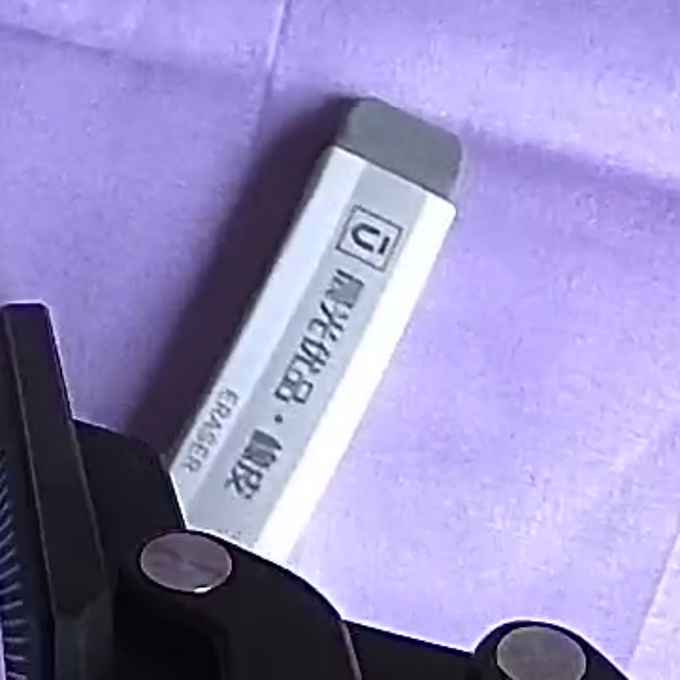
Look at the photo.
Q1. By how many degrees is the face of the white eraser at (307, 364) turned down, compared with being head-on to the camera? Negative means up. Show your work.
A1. Normal (right, down, forward): x=0.19, y=-0.11, z=-0.98
Result: -5

